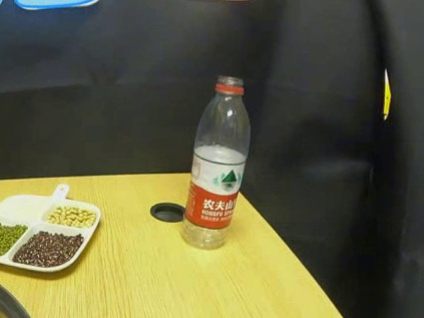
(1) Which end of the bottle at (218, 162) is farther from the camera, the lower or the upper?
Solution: Lower.
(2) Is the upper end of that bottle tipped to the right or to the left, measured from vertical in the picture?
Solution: Right.
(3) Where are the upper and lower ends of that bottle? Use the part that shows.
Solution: (229, 76) and (200, 248)
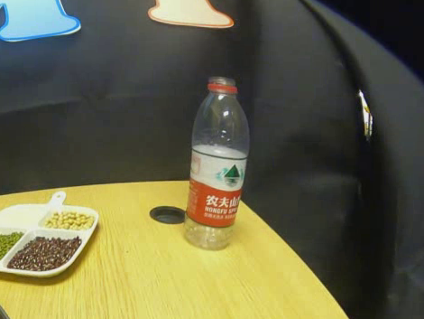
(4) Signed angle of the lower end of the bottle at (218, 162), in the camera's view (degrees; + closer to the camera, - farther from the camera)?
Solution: -7
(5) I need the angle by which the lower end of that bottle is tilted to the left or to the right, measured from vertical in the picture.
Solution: Left by 6°.
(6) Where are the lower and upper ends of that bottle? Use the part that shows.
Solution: (204, 248) and (221, 77)
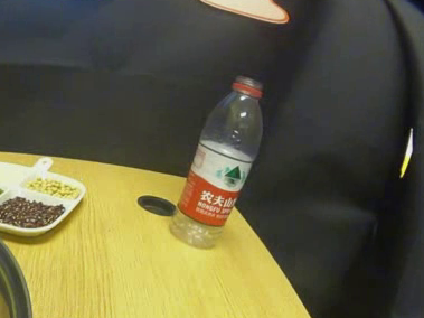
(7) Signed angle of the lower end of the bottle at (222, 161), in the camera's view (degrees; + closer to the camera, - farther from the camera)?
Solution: -5
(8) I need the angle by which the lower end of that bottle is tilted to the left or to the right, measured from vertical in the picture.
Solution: Left by 20°.
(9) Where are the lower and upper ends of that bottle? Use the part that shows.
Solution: (188, 244) and (248, 78)
